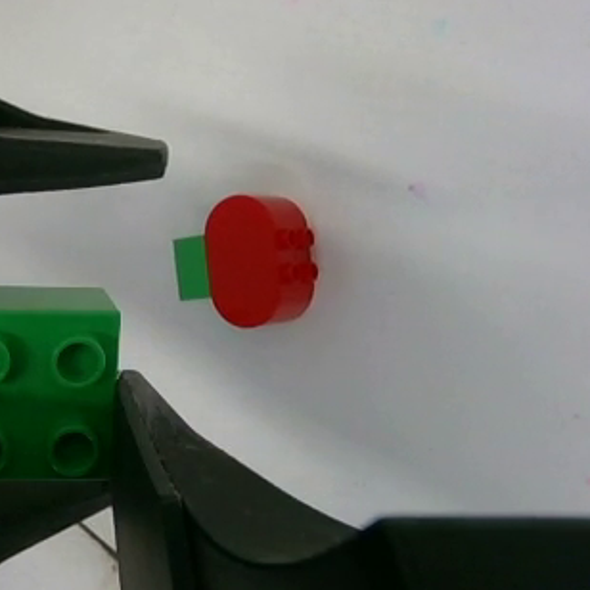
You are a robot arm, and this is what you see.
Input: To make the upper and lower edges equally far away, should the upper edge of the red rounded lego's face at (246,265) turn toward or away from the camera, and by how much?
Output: turn it away from the camera by 4°
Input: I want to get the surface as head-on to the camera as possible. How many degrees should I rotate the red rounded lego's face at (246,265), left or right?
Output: turn it right by 31°
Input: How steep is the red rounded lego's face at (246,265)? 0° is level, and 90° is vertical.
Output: 2°
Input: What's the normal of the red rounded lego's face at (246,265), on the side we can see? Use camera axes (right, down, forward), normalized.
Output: (-0.46, 0.09, -0.88)
